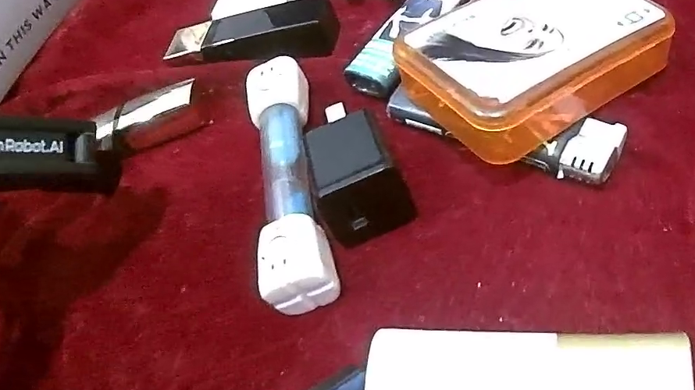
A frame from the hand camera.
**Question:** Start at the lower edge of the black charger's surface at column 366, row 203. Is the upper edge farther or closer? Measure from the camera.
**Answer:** closer

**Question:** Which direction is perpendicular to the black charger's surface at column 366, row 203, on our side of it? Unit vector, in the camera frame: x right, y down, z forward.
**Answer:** x=0.17, y=0.68, z=-0.72

